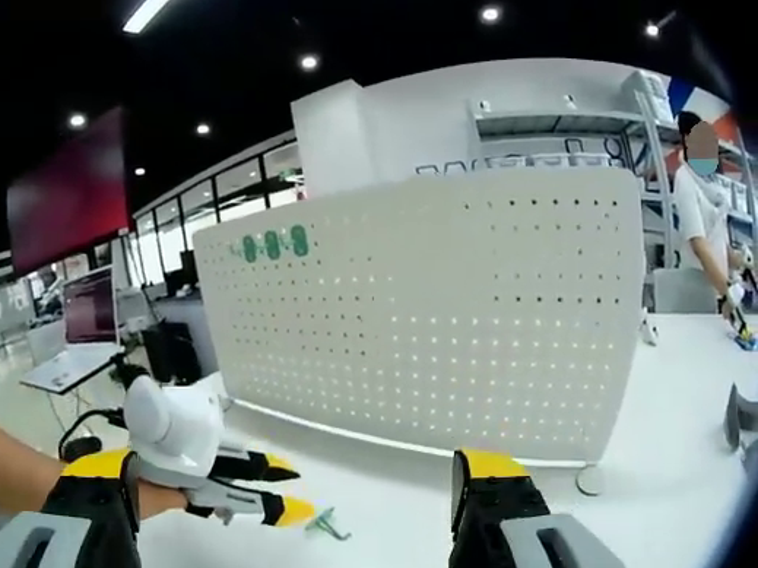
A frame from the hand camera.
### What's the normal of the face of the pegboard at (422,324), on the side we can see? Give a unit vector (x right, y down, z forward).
x=-0.38, y=0.20, z=-0.90

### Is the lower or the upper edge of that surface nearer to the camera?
Upper

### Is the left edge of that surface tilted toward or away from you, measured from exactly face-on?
Away

